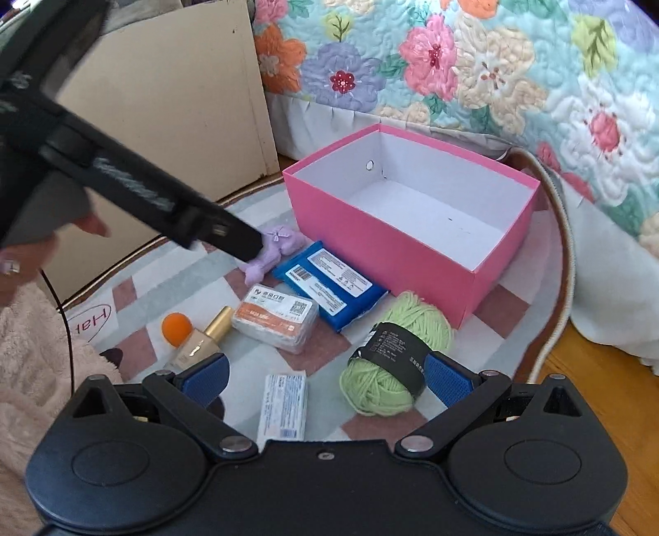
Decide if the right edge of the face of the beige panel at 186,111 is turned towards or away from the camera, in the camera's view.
Away
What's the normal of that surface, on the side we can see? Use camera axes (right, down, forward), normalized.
x=0.62, y=0.51, z=-0.60
